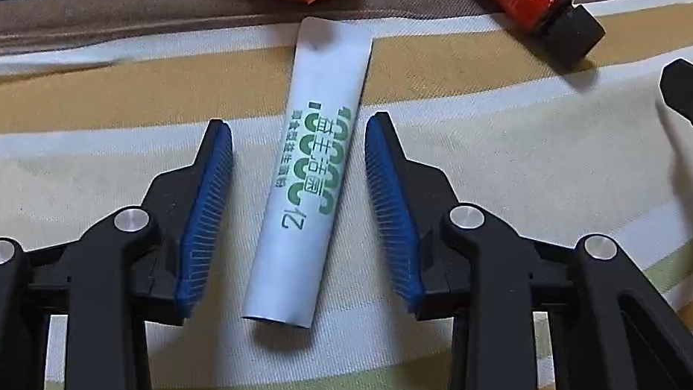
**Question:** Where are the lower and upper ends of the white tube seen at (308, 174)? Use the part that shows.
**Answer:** (275, 324) and (338, 22)

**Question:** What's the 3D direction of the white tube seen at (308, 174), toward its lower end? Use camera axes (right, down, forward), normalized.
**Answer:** [-0.15, 0.93, -0.34]

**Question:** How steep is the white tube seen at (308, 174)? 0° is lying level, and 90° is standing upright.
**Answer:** 3°.

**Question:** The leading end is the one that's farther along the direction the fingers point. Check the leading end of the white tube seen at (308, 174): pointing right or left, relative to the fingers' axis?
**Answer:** Right.

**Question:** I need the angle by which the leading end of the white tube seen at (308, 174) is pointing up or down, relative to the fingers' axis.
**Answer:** 34° up.

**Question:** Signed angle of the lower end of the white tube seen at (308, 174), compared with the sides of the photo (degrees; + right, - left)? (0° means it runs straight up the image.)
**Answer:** -12

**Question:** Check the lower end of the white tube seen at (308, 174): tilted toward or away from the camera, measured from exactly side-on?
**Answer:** Toward.

